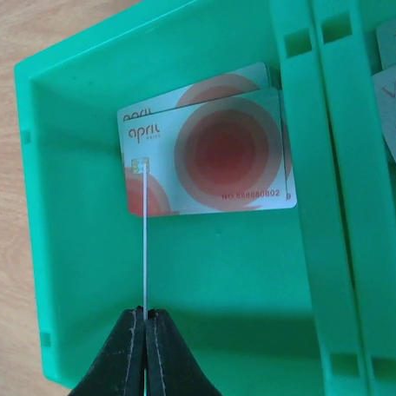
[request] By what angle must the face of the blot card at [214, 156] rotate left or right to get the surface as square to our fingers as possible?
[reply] Turn it 33 degrees right.
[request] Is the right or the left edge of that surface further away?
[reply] The left edge.
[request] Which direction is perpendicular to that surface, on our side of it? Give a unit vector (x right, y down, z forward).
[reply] x=-0.37, y=0.02, z=-0.93
